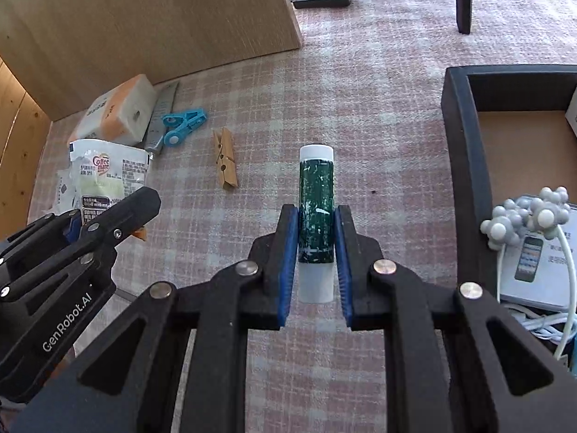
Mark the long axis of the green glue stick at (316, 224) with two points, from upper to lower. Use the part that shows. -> (315, 144) and (316, 303)
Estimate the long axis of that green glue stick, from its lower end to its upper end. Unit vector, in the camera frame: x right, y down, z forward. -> (0.02, -0.99, 0.10)
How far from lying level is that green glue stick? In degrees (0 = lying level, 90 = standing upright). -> 5°.
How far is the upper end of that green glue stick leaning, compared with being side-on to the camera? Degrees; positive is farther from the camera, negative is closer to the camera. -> 5
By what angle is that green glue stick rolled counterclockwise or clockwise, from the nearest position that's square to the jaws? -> 0°.
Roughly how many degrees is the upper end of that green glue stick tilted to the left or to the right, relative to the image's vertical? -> 0°.
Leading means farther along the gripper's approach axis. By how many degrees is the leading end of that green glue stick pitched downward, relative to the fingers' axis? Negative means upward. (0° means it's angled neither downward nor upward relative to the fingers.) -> -54
